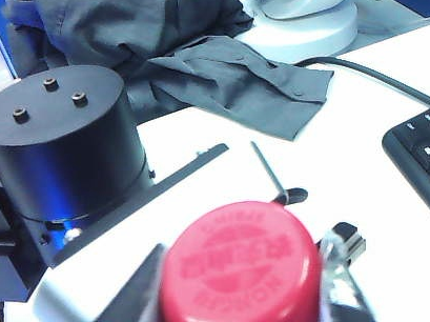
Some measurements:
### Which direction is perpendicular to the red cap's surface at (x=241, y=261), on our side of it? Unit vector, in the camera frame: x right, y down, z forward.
(-0.09, -0.75, -0.66)

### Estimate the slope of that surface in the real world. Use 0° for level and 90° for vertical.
6 degrees.

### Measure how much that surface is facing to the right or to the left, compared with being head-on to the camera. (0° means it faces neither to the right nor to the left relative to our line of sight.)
5 degrees to the left.

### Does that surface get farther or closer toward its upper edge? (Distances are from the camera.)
Farther.

